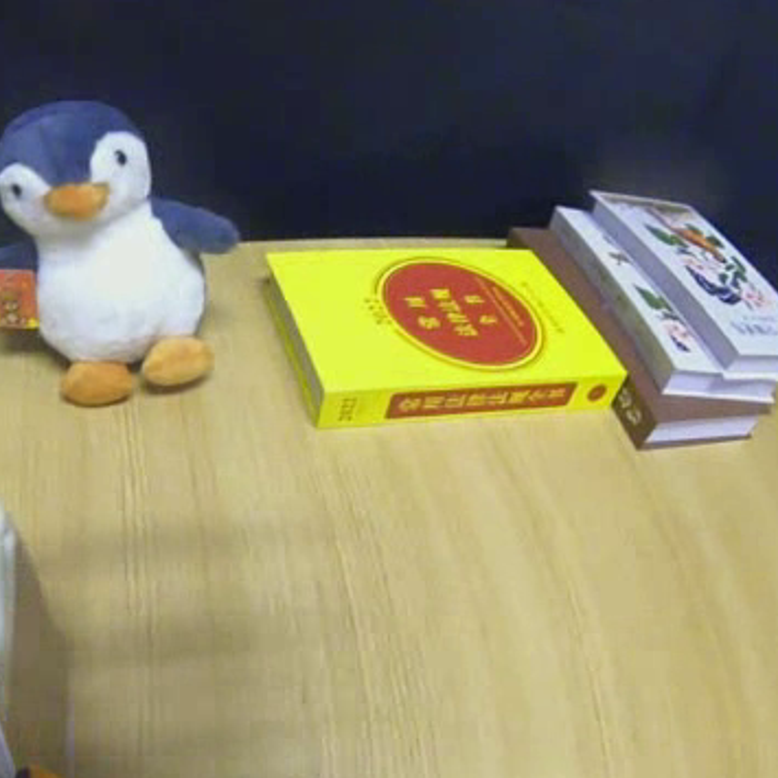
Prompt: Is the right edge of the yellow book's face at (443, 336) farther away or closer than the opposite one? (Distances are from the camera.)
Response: farther away

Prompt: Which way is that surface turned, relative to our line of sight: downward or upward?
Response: up

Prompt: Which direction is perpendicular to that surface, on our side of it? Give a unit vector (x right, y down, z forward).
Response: [0.22, -0.69, -0.69]

